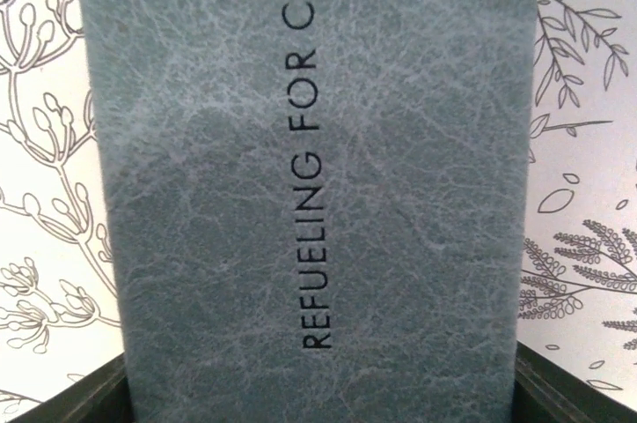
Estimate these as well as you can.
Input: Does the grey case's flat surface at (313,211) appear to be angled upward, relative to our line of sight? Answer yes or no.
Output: No
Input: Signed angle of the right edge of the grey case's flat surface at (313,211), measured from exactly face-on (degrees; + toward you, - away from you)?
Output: 2
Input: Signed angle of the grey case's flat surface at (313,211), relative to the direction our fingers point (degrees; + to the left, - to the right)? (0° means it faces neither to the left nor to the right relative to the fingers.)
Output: -1
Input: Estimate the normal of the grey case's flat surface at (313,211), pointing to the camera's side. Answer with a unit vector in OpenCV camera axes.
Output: (-0.03, 0.21, -0.98)
